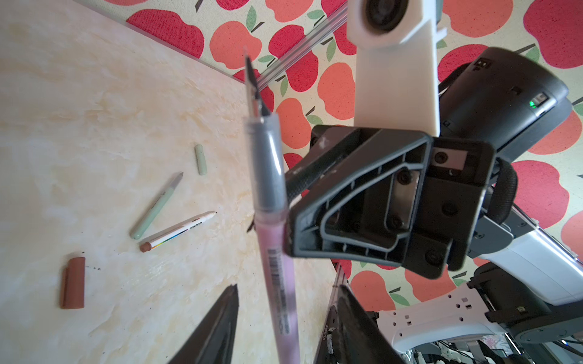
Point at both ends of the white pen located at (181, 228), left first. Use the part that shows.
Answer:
(140, 249) and (216, 211)
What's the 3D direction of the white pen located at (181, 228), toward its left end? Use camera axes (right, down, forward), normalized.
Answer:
(-0.32, 0.18, -0.93)
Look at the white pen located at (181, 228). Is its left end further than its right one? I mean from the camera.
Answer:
no
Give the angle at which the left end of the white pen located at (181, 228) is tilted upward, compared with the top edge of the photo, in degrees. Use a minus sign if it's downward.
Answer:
-26
